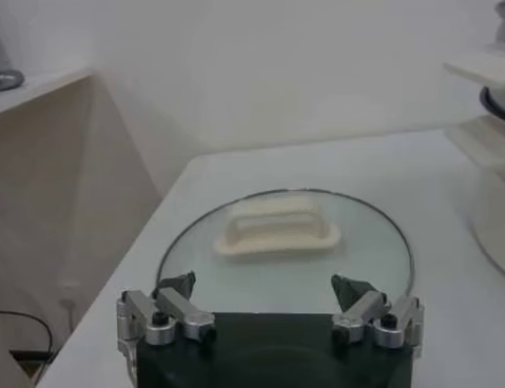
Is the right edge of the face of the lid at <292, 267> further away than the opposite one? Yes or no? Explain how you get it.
Normal (right, down, forward): [-0.17, -0.83, -0.53]
Result: No
